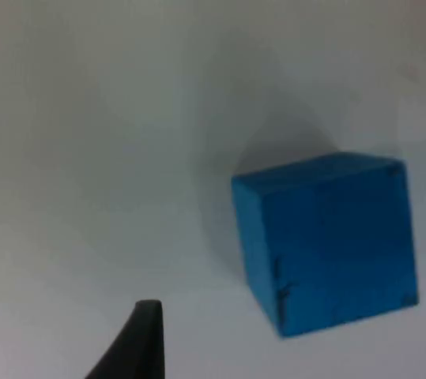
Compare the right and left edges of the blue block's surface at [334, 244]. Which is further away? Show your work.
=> Normal (right, down, forward): [0.12, 0.10, -0.99]
Result: the right edge
